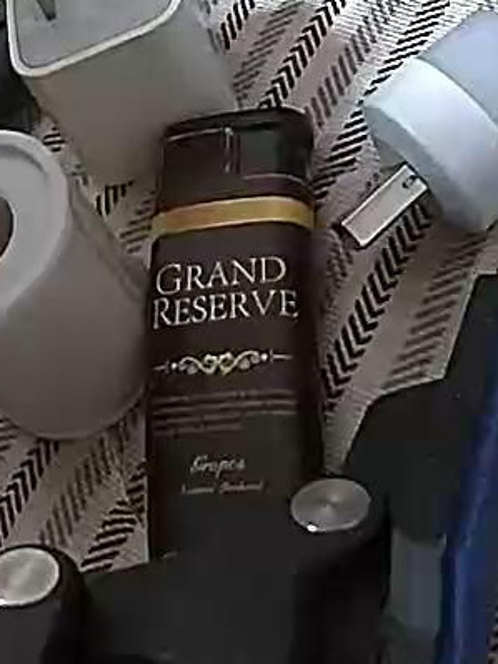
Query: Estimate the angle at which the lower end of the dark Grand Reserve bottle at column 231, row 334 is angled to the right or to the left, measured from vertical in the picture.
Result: Left by 1°.
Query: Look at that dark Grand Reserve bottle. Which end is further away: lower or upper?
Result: Upper.
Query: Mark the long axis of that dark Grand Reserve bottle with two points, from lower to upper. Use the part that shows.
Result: column 234, row 564 and column 243, row 104
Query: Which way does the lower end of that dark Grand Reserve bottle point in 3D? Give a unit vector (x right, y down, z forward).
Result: (-0.03, 0.90, -0.43)
